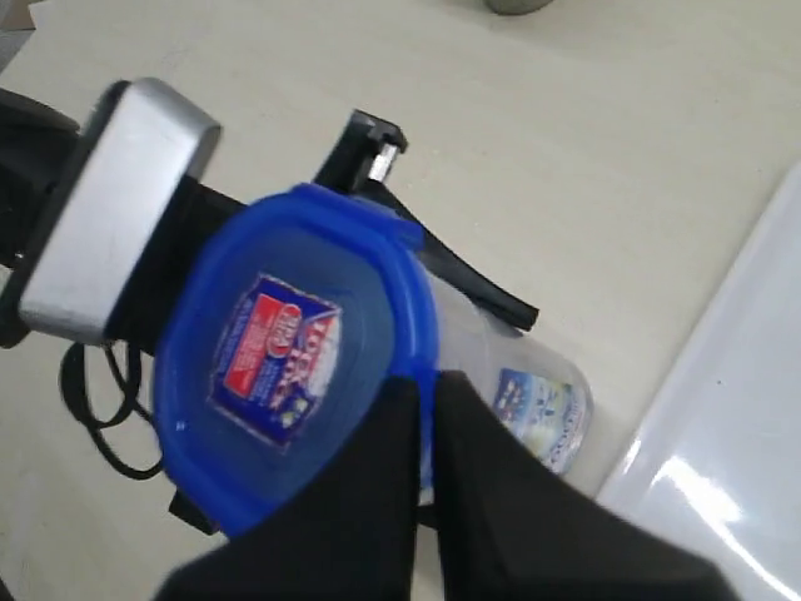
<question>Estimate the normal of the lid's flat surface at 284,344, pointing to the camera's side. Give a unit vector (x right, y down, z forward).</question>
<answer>[-0.51, -0.12, -0.85]</answer>
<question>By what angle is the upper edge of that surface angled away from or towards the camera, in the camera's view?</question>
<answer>away by 5 degrees</answer>
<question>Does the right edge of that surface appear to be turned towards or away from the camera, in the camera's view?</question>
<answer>towards</answer>
